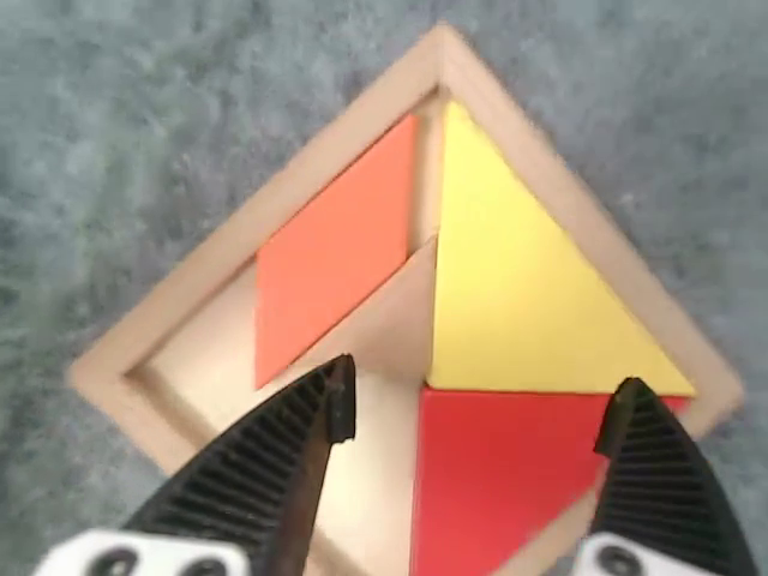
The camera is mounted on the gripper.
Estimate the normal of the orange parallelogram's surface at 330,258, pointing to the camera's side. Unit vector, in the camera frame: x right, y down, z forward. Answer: x=0.00, y=0.11, z=-0.99
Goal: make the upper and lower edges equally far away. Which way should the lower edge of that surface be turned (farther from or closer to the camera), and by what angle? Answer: Turn it 3° closer to the camera
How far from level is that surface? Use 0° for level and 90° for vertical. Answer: 3°
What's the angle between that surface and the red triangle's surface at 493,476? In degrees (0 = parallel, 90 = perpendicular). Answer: 3°
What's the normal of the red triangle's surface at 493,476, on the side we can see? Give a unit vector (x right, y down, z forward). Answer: x=0.04, y=0.14, z=-0.99
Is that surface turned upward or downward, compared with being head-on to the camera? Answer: Down
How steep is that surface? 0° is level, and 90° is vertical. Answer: 2°
